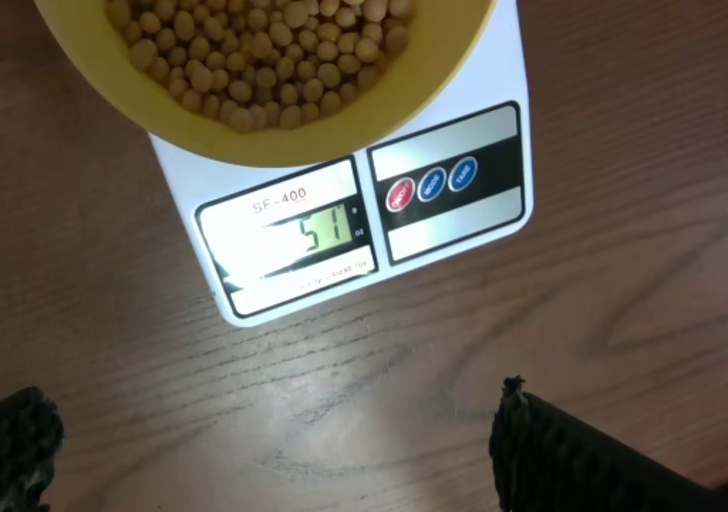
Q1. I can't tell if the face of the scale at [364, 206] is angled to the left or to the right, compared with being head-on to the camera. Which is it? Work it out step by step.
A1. Normal (right, down, forward): [0.34, 0.37, -0.87]
Result: to the right

